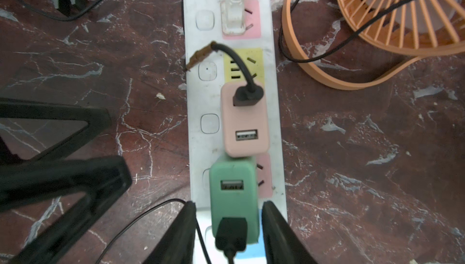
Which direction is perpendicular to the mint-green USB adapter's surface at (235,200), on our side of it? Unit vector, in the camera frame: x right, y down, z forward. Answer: [-0.07, -0.02, -1.00]
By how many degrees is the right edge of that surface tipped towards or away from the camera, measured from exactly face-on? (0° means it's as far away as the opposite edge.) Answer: 3° towards.
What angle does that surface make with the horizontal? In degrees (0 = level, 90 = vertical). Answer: 8°.
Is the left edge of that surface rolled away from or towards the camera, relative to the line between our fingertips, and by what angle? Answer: 5° away.
